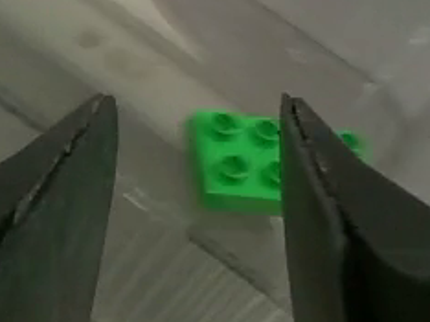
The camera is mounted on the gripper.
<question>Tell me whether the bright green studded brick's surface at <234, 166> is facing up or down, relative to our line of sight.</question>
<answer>Up.</answer>
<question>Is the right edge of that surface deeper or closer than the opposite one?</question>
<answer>Deeper.</answer>
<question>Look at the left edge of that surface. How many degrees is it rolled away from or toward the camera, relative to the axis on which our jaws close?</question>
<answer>20 deg toward the camera.</answer>
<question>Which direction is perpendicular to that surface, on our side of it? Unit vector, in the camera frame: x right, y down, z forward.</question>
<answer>x=0.33, y=-0.51, z=-0.80</answer>
